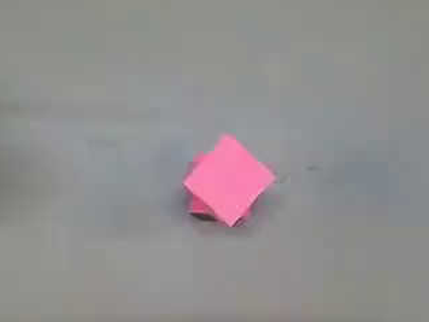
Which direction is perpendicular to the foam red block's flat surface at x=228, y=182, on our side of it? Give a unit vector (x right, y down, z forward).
x=0.05, y=-0.12, z=-0.99
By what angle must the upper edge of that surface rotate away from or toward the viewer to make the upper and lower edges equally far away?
turn it toward the viewer by 5°
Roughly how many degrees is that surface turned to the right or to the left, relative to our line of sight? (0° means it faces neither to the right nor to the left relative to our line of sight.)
to the right by 4°
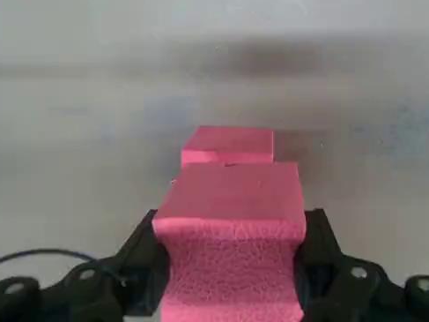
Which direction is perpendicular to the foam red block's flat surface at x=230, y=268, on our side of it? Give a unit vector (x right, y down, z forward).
x=-0.15, y=0.40, z=-0.90
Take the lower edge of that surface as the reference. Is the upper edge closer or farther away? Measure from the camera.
closer
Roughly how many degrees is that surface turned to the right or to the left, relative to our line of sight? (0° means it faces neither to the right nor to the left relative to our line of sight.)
to the left by 8°
